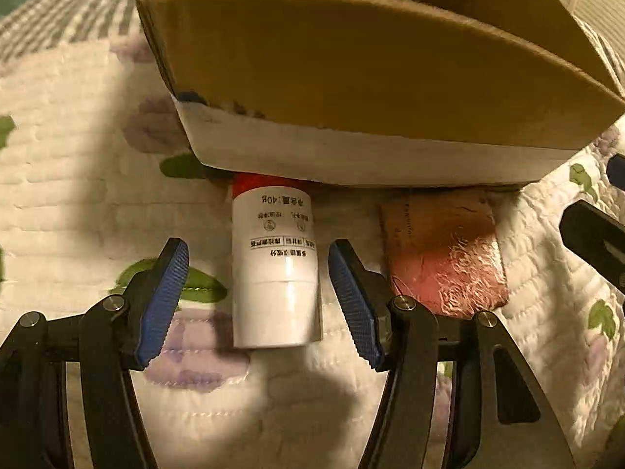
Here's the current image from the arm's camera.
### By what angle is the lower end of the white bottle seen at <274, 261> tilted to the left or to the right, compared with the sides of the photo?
To the right by 2 degrees.

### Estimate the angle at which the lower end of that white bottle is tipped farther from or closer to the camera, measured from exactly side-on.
Closer to the camera by 15 degrees.

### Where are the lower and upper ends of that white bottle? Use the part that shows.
<276, 348> and <271, 172>

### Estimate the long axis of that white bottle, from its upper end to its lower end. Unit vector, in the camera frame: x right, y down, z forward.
x=0.09, y=0.95, z=-0.31

